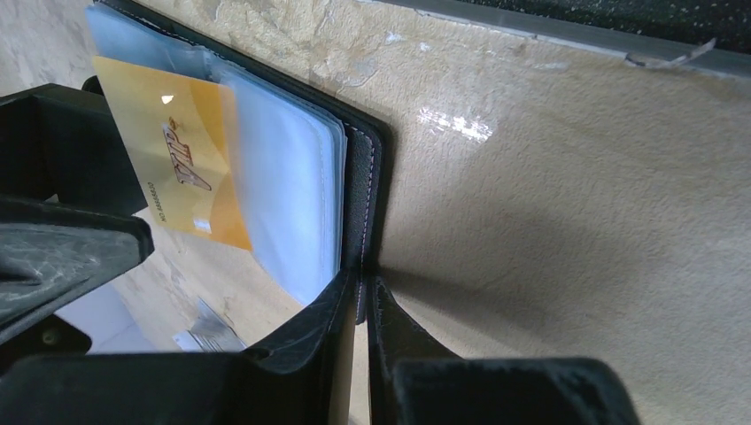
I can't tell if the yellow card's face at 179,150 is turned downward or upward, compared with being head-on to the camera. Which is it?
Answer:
down
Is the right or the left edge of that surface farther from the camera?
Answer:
left
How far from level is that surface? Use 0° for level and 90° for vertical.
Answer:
27°
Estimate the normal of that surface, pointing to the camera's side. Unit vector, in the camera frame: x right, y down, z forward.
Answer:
[-0.18, 0.62, -0.76]
